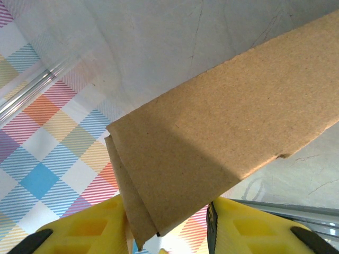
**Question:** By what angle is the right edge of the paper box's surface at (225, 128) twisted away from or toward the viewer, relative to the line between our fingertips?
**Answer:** 4 degrees toward

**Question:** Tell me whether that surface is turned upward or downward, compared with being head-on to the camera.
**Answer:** up

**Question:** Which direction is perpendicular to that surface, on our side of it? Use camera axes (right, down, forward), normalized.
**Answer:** (-0.08, -0.49, -0.87)

